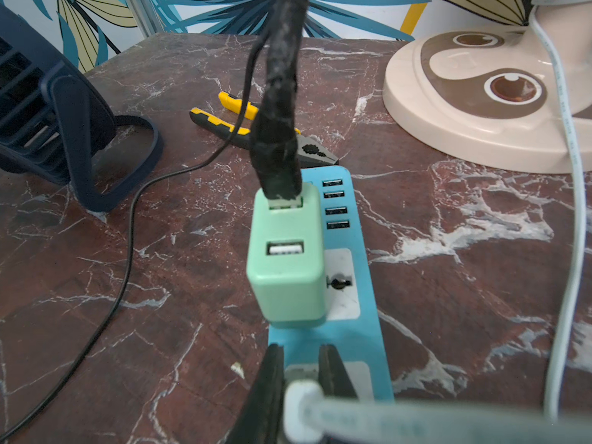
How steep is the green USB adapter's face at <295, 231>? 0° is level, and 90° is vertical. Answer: 6 degrees
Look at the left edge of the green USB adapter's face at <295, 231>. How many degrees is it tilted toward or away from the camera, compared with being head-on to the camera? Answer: away by 7 degrees
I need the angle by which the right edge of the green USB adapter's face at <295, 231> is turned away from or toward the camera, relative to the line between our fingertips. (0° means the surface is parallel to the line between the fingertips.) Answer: toward by 5 degrees
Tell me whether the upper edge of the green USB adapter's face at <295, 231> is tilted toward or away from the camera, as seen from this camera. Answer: away
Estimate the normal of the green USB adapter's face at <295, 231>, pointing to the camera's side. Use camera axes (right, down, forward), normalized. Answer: (-0.10, -0.52, -0.85)
